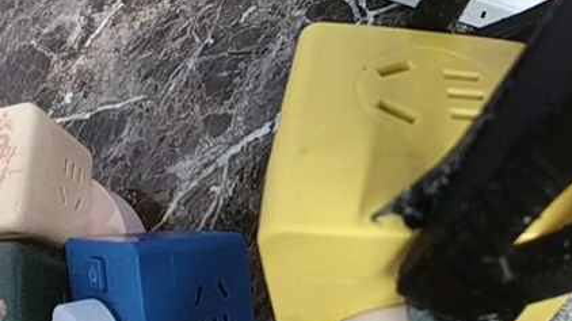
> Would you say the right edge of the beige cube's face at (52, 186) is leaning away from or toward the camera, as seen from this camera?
Away
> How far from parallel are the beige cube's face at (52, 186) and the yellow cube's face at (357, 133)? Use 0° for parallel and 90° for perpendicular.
79°
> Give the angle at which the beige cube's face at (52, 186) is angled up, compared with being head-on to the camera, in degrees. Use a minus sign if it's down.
6
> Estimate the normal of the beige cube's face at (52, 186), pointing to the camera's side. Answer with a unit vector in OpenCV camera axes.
[0.97, -0.11, -0.23]
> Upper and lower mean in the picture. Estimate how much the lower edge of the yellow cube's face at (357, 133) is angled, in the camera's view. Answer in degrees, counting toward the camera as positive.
47
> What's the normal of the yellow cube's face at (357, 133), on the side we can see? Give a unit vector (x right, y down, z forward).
[-0.04, -0.69, -0.72]
